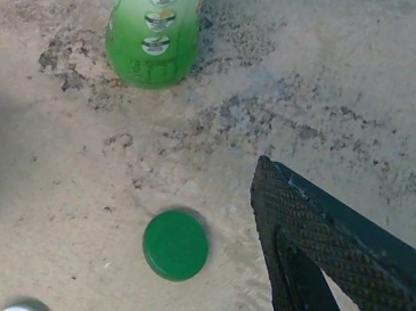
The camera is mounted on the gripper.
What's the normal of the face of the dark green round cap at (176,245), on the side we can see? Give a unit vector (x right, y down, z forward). [0.17, -0.25, -0.95]
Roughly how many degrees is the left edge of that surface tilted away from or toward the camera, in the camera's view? toward the camera by 6 degrees
